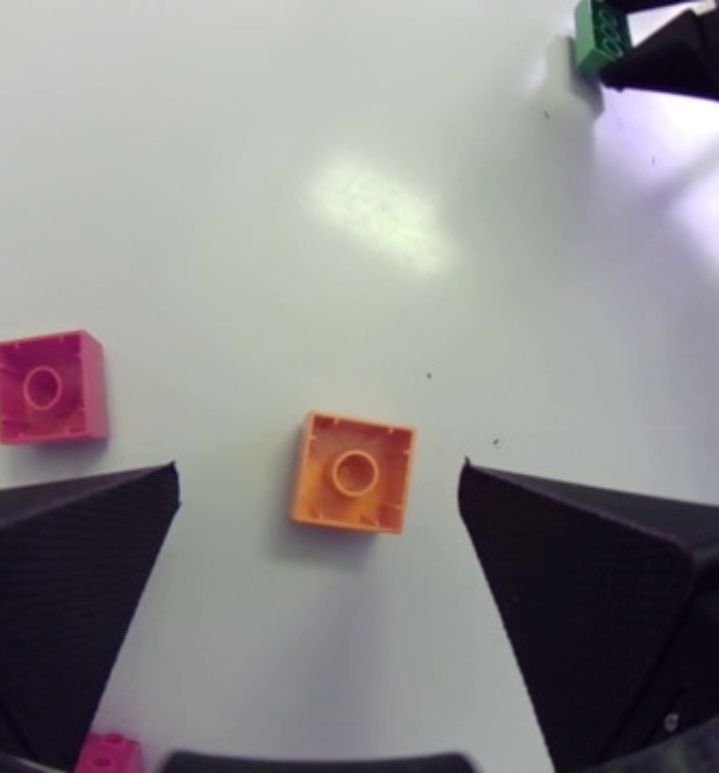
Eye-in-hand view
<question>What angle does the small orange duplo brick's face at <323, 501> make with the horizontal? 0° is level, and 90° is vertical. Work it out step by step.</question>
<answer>Normal (right, down, forward): [0.18, -0.16, -0.97]
Up: [0.21, -0.14, -0.97]
Result: 2°</answer>
